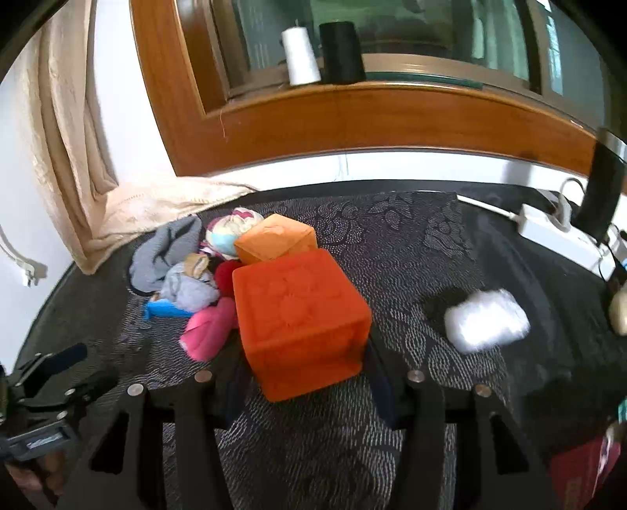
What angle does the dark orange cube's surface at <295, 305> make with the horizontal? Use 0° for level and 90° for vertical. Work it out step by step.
Normal (right, down, forward): [-0.07, -0.81, -0.58]
Up: [-0.16, -0.75, -0.64]
Result: 7°.
